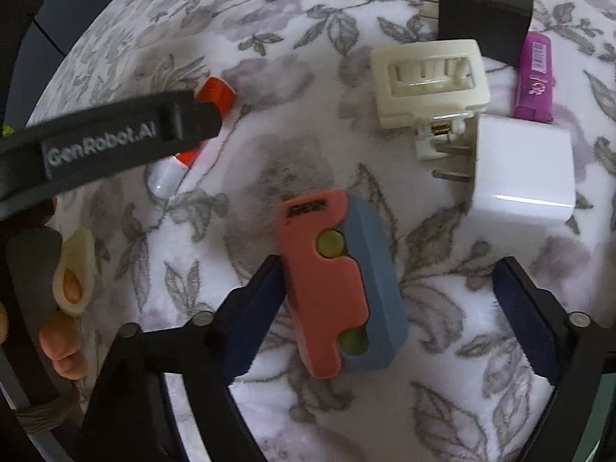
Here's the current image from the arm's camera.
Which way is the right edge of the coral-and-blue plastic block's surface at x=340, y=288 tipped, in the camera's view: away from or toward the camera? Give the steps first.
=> Normal (right, down, forward): [-0.36, -0.02, -0.93]
Result: Toward
